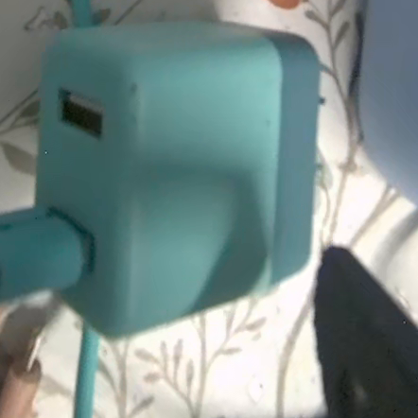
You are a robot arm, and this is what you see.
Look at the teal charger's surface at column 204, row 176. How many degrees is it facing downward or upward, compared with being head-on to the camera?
22 degrees down
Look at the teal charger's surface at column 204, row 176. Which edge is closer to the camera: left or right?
left
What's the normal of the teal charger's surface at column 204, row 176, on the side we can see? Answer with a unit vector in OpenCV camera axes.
(0.56, 0.35, -0.76)
